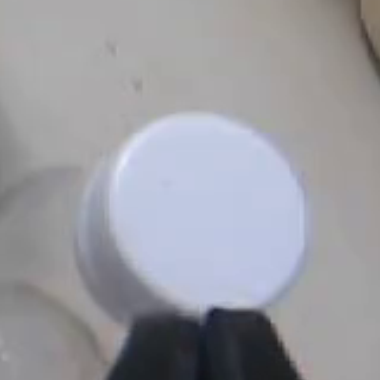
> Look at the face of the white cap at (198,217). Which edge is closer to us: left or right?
left
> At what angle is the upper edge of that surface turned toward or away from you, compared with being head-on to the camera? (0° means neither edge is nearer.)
away by 24 degrees
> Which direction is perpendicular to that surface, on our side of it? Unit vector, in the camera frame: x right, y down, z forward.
[0.37, -0.40, -0.84]
